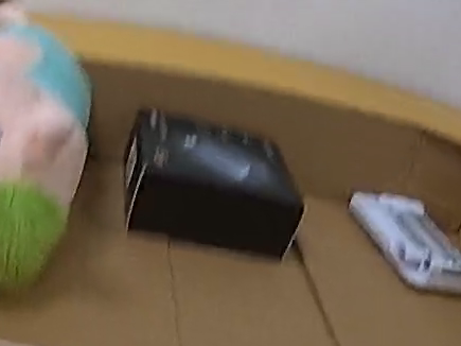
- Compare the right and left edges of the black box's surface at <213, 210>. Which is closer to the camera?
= the left edge
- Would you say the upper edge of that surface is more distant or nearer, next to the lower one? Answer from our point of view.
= nearer
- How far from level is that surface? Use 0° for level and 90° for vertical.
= 87 deg
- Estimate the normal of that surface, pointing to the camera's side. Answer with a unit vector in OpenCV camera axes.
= [0.16, 0.39, -0.91]
